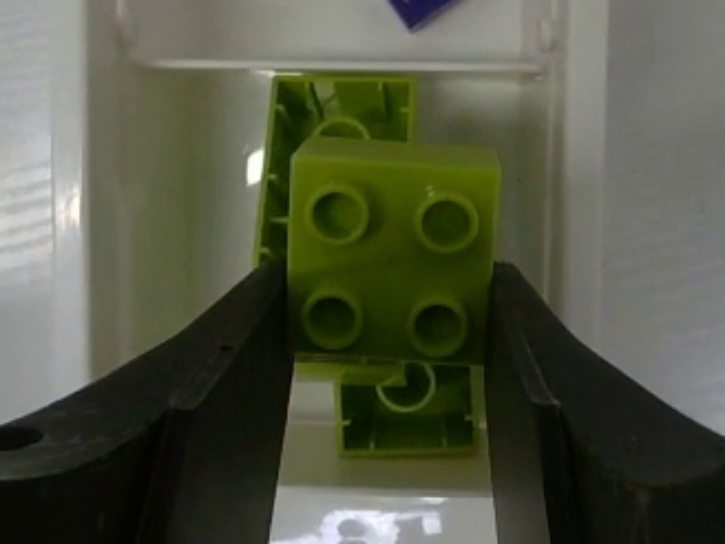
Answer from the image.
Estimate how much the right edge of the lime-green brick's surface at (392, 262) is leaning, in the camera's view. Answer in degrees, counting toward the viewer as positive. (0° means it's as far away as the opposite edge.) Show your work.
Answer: Normal (right, down, forward): (-0.12, 0.31, -0.94)
Result: 5
